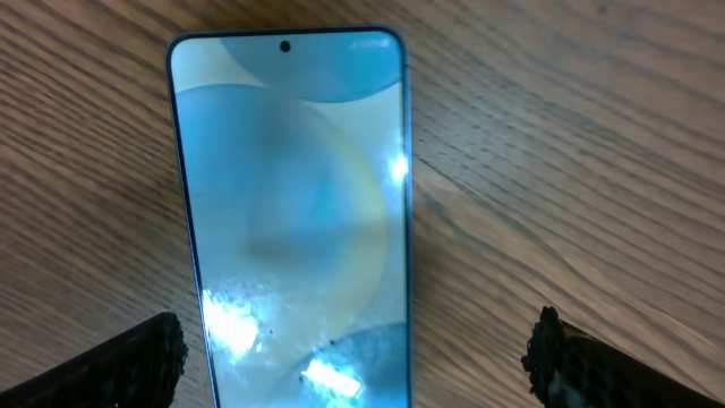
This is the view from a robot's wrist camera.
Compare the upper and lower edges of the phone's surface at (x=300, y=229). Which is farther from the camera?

the lower edge

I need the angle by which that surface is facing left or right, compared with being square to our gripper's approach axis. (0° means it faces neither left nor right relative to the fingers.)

right by 3 deg

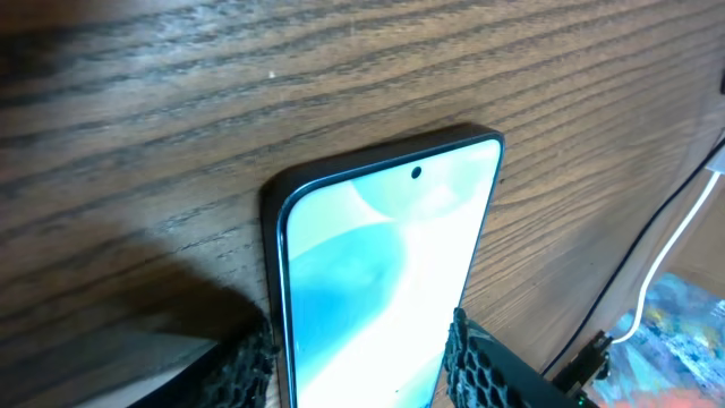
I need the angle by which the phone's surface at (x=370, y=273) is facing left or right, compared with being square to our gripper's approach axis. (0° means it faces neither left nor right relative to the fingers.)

right by 37 deg

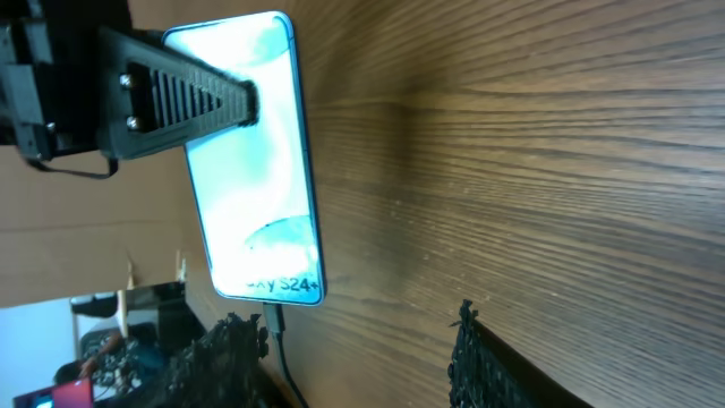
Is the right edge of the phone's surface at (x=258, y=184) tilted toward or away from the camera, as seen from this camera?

toward the camera

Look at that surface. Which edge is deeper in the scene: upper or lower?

the lower edge

